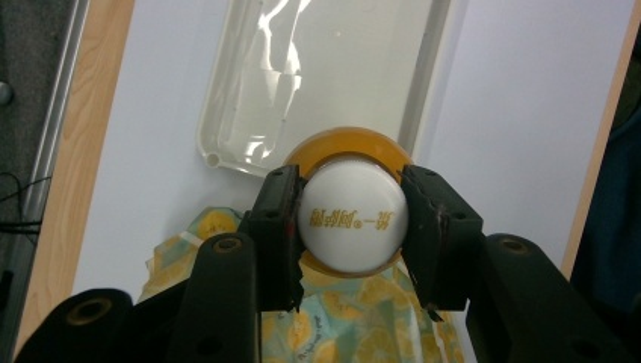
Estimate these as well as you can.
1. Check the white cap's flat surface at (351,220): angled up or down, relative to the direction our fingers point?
Up.
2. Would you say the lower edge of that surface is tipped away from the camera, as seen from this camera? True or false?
True.
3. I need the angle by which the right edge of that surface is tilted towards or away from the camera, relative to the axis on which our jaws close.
2 deg towards the camera.
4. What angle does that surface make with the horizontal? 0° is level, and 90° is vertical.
7 deg.
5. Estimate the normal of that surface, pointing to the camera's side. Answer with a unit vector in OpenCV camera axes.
[-0.03, 0.09, -1.00]
